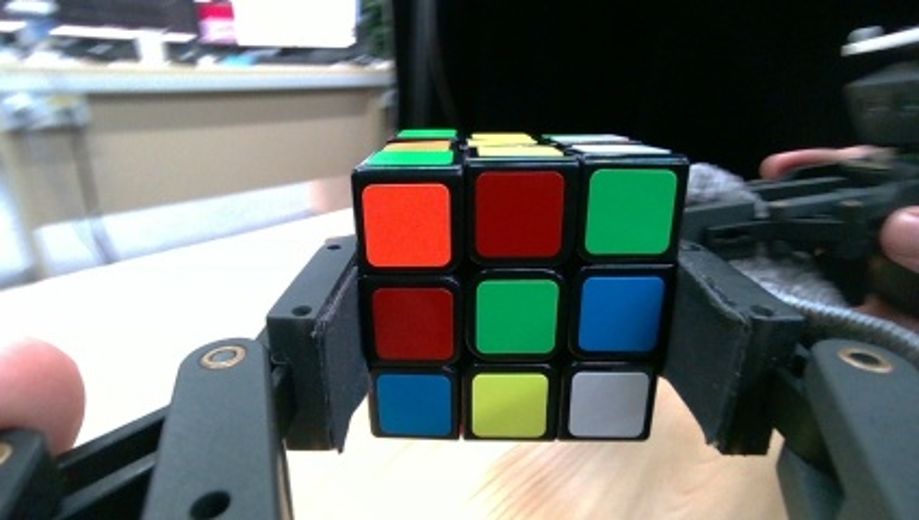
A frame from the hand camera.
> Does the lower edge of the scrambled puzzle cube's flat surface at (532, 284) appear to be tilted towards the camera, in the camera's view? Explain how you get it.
Normal (right, down, forward): x=-0.04, y=0.29, z=-0.96
Result: no
